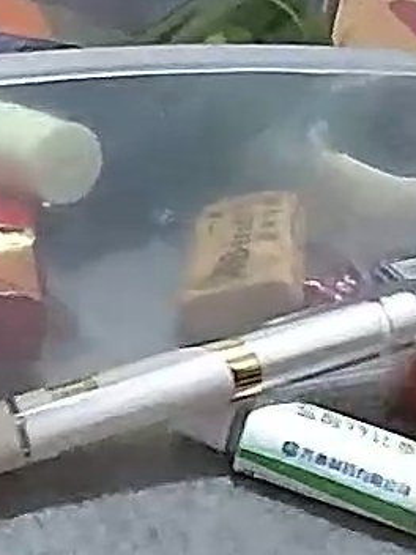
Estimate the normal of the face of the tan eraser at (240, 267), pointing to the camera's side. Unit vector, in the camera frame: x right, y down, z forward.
[0.44, 0.58, -0.69]
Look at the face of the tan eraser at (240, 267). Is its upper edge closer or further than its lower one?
closer
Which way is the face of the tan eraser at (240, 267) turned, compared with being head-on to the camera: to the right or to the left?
right
